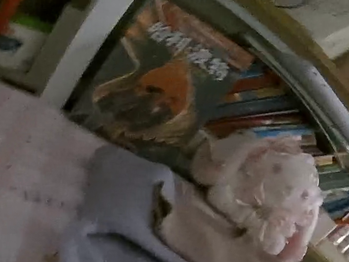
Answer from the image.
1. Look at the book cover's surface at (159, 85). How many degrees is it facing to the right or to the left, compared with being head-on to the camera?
right by 3 degrees
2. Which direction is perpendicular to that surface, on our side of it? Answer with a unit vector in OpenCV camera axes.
x=0.10, y=0.04, z=-0.99
